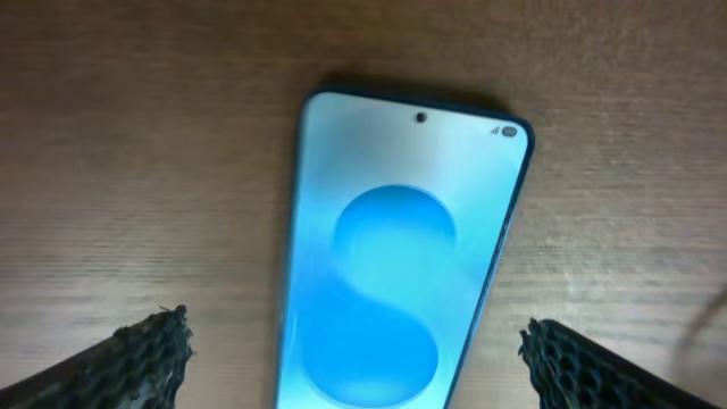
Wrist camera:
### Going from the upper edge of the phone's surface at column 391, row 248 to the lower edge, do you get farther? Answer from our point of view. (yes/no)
yes

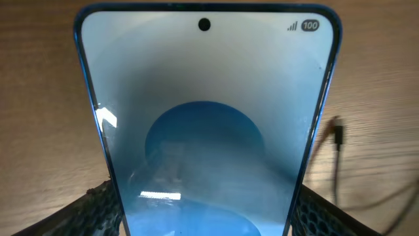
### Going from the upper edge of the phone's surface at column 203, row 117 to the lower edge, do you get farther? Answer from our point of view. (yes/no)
yes

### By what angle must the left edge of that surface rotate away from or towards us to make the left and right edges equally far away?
turn it 4 degrees towards us

